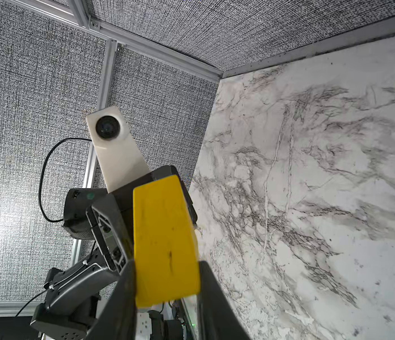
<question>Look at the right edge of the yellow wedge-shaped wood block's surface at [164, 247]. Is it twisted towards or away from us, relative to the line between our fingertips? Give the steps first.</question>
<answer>Normal (right, down, forward): (-0.13, -0.61, -0.78)
Line between the fingertips: (0.99, -0.01, 0.16)
Result: Towards us</answer>
